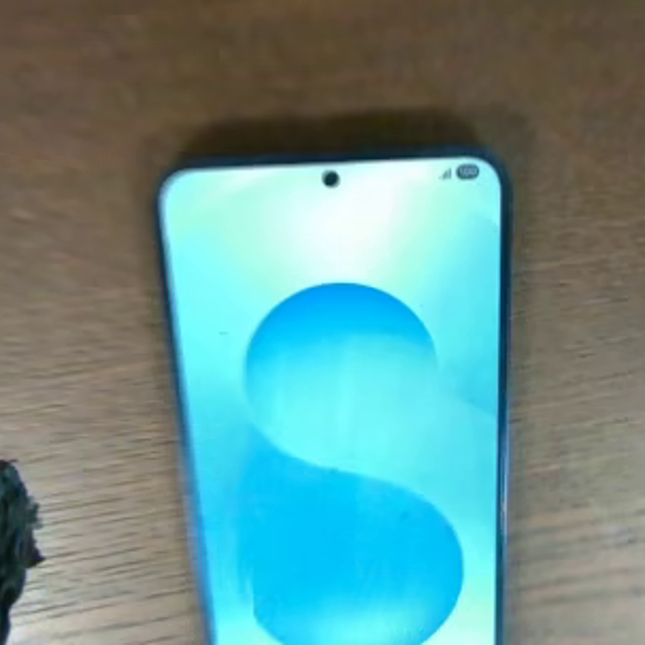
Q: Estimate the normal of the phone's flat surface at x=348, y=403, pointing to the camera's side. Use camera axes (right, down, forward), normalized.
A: (-0.01, 0.33, -0.94)
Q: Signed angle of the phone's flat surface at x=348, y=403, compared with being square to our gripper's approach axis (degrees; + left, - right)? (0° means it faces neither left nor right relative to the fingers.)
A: -2
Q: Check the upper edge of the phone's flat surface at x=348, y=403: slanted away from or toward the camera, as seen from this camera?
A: Toward
